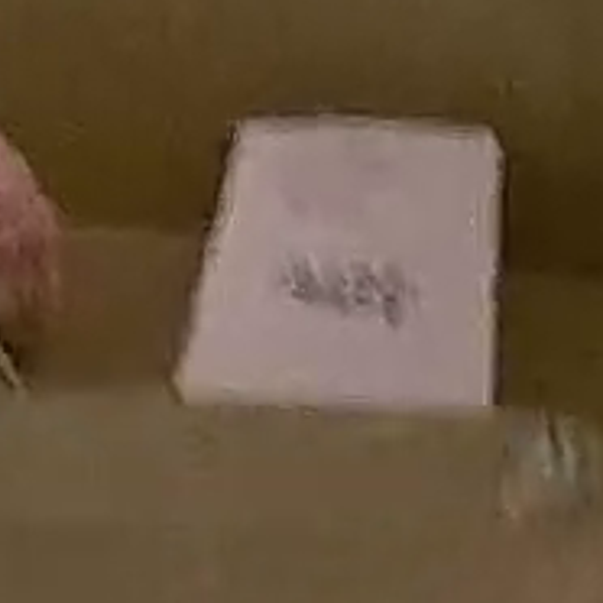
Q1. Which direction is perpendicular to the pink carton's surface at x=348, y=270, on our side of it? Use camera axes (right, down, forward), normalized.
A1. [-0.03, -0.87, -0.50]

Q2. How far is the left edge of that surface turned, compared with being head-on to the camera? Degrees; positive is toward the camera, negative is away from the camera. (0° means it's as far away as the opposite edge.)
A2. -2

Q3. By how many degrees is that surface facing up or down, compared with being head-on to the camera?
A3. Up by 61°.

